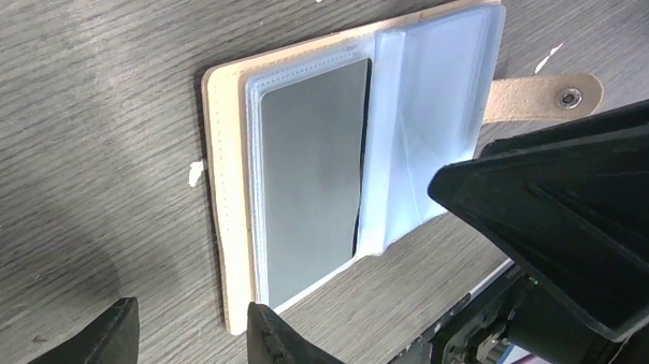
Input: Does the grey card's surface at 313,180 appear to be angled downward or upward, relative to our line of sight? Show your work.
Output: Normal (right, down, forward): (0.73, 0.31, -0.61)
Result: downward
